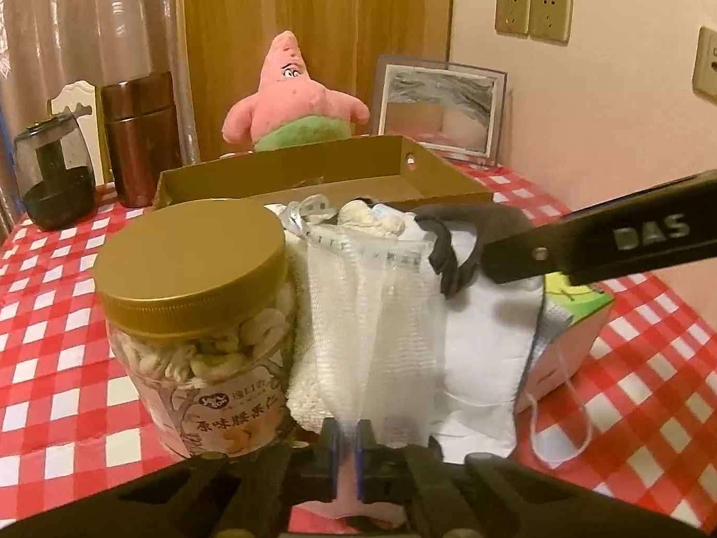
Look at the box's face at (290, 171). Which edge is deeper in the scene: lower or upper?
Lower.
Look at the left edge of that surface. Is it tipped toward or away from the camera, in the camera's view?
Toward.
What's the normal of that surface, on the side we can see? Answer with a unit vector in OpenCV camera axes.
x=0.37, y=0.46, z=-0.81
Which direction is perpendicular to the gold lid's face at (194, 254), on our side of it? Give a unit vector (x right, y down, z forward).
x=0.06, y=-0.82, z=-0.57
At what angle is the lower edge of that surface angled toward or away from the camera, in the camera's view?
Toward by 59 degrees.
